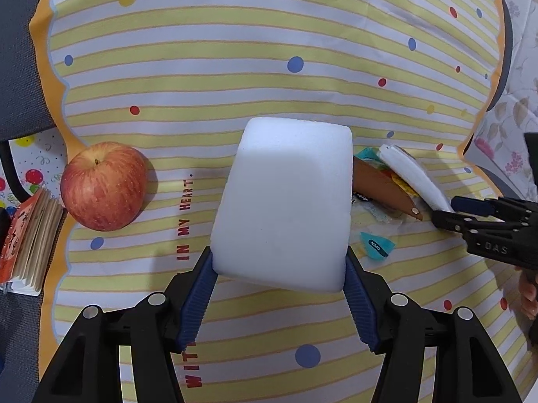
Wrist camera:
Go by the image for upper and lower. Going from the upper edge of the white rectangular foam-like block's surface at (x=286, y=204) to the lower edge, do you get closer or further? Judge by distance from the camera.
Closer.
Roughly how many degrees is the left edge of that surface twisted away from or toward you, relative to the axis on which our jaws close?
0 deg.
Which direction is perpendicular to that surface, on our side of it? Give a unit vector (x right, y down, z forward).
x=-0.02, y=-0.44, z=-0.90
